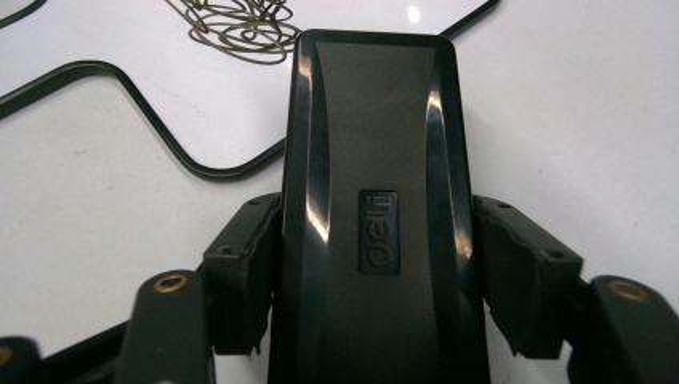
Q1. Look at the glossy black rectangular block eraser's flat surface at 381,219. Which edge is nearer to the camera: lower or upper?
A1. the lower edge

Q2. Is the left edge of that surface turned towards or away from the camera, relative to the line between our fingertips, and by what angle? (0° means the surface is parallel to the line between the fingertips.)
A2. 1 degree away from the camera

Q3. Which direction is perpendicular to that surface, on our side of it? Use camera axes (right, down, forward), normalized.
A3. x=-0.01, y=-0.27, z=-0.96

